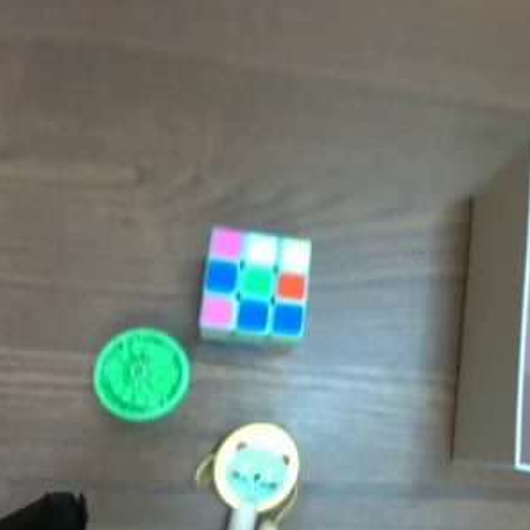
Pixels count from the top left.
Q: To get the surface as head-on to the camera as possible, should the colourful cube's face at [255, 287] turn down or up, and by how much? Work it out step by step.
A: Normal (right, down, forward): x=0.06, y=-0.30, z=-0.95
Result: Turn it 15° down
